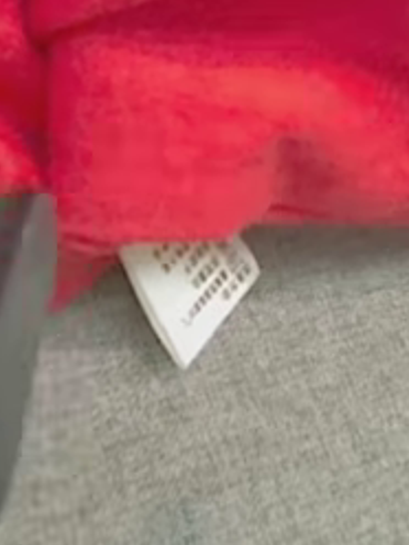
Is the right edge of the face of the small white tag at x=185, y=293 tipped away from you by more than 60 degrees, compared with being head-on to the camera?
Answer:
no
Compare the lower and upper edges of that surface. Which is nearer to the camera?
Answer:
lower
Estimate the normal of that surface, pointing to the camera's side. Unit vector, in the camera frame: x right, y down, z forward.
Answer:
x=0.73, y=-0.22, z=-0.65
